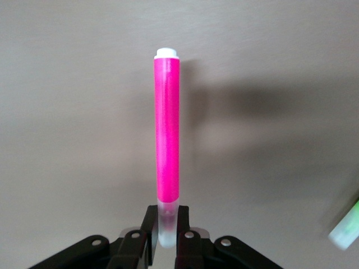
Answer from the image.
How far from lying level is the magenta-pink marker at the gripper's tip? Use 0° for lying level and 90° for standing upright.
6 deg.
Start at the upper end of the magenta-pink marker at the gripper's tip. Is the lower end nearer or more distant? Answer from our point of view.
More distant.
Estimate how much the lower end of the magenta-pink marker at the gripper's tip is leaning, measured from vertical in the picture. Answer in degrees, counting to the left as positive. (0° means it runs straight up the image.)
-1
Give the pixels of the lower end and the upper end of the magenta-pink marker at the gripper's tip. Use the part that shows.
(168, 247) and (166, 47)
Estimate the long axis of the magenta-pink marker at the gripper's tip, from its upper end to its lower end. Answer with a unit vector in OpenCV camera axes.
x=0.00, y=0.96, z=0.27
